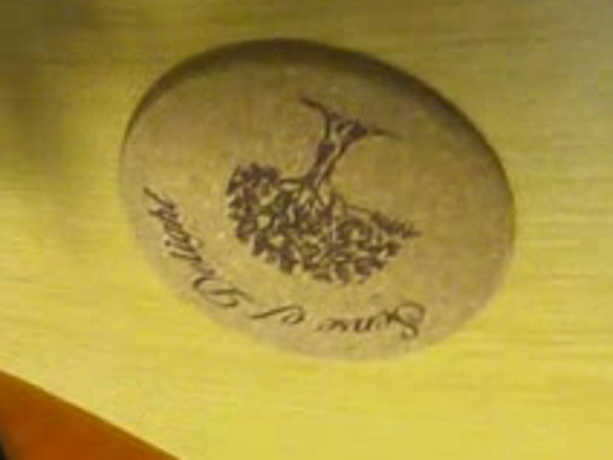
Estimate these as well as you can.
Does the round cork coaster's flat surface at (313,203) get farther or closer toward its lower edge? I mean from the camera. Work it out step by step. Normal (right, down, forward): (-0.31, 0.64, -0.71)
Result: farther
